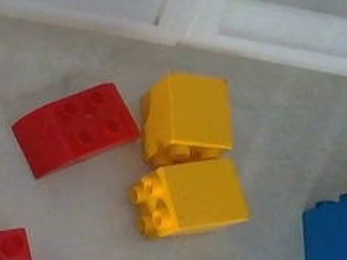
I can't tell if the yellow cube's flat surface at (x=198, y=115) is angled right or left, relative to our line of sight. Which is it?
right
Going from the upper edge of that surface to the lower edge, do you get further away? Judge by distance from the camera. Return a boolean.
false
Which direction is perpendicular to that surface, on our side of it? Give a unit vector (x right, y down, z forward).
x=0.47, y=-0.36, z=-0.81
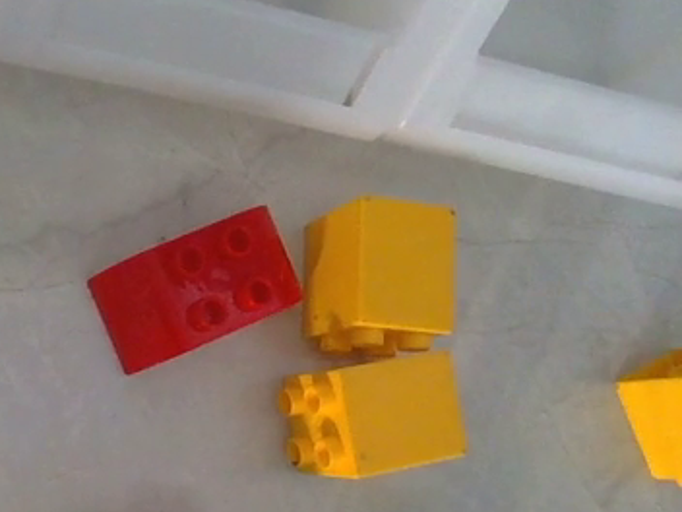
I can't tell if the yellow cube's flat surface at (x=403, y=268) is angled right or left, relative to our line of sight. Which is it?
right
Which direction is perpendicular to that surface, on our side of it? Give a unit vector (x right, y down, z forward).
x=0.53, y=-0.22, z=-0.82
